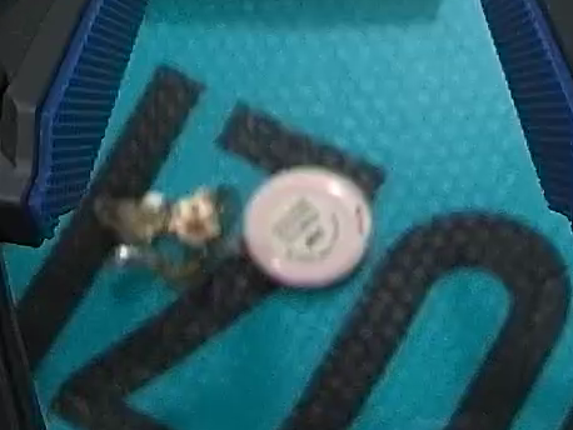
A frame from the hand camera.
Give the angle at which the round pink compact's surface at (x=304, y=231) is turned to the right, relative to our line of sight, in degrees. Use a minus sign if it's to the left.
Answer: -10
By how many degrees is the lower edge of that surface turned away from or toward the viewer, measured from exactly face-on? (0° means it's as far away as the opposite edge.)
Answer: 2° away from the viewer
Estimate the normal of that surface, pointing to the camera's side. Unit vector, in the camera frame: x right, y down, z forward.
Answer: x=-0.19, y=0.01, z=-0.98
